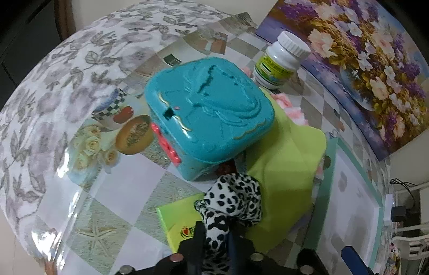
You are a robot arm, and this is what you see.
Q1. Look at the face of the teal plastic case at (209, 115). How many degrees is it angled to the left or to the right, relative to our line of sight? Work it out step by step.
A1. Normal (right, down, forward): x=0.25, y=-0.39, z=-0.89
Result: 15 degrees to the right.

